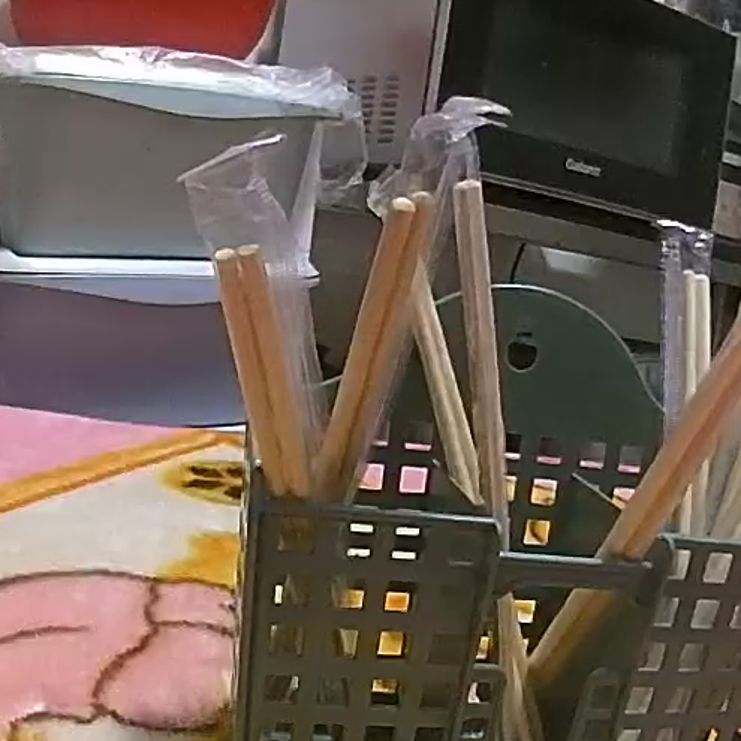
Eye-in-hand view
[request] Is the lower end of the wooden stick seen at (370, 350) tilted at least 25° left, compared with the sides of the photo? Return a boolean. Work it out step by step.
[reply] Ends: lower (330, 502); upper (411, 198)
Result: false
